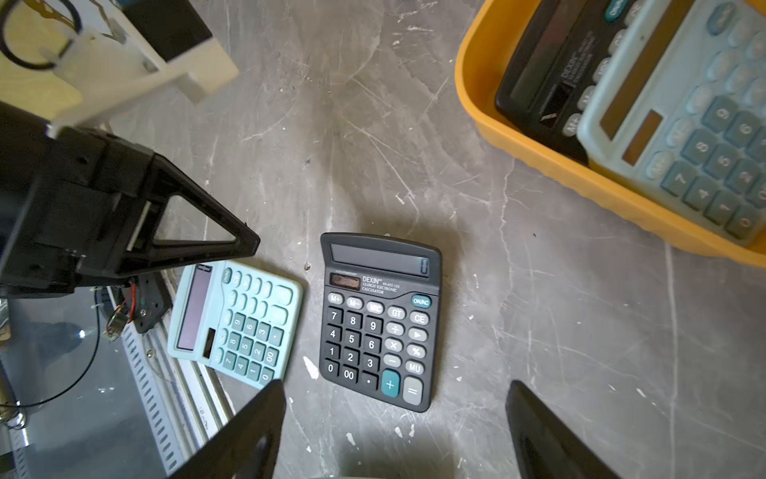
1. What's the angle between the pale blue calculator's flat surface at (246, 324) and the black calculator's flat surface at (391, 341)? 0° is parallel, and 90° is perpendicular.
11°.
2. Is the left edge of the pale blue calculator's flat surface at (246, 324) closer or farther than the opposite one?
Farther.
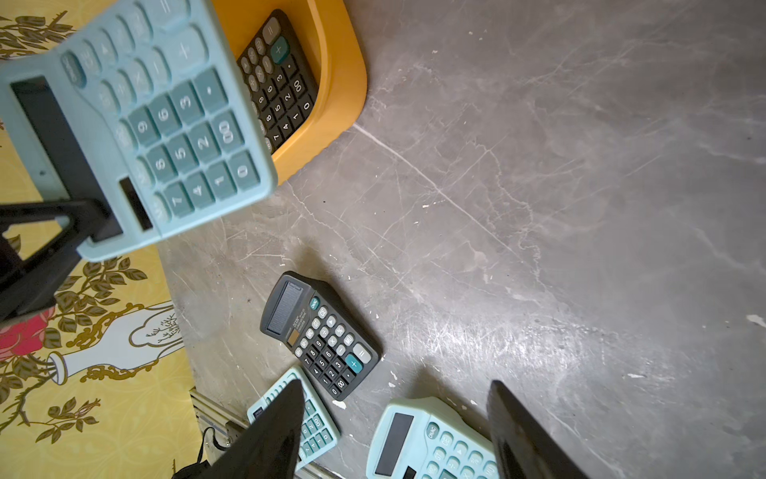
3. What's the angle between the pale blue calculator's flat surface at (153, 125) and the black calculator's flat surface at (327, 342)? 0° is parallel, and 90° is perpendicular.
12°.
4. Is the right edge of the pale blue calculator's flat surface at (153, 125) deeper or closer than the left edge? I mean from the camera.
Closer.
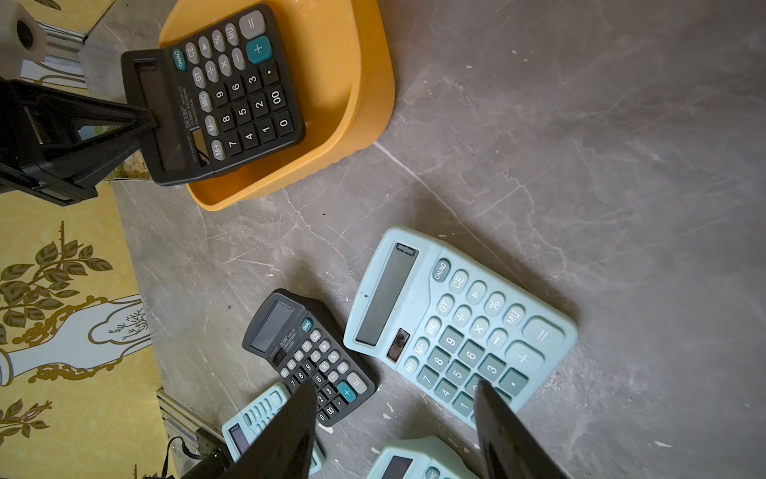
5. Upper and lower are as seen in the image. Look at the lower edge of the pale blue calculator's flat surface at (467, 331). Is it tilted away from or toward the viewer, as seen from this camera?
Away from the viewer.
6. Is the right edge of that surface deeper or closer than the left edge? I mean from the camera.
Closer.
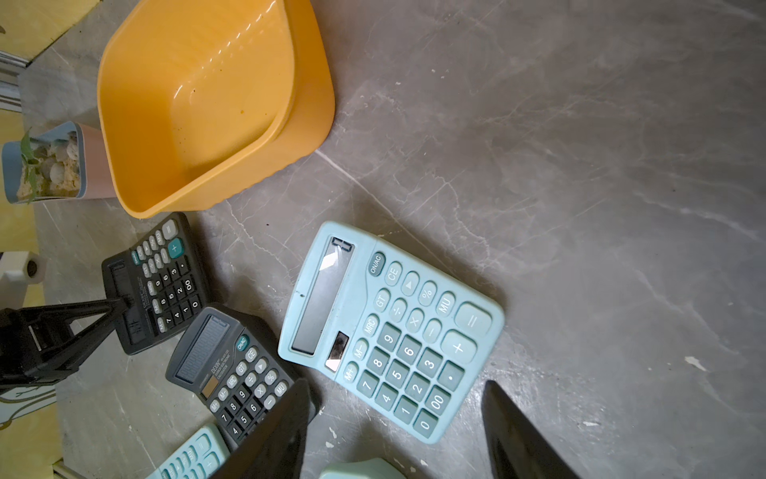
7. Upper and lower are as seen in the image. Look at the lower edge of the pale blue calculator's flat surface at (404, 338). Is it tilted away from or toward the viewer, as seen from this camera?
Away from the viewer.
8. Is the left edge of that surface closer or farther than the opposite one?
Farther.
